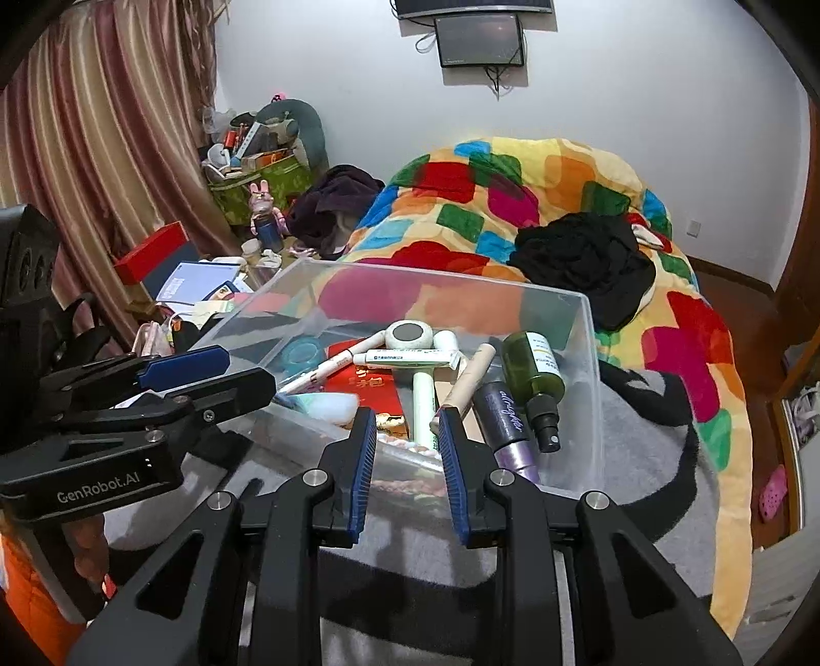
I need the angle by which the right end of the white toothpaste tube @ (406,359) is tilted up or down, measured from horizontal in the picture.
up by 1 deg
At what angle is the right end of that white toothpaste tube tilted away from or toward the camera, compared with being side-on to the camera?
toward by 10 deg
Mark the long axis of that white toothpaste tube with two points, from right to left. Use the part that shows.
(459,358) and (353,359)
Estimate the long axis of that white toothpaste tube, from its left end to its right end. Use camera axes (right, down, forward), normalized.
(0.99, -0.02, -0.16)
